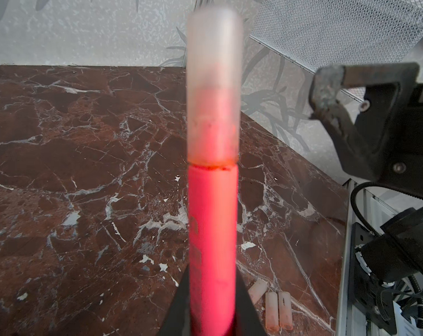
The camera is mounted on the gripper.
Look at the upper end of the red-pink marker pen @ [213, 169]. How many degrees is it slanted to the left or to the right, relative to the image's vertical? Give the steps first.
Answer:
Ends: upper [212, 6]; lower [213, 335]
Result: 0°
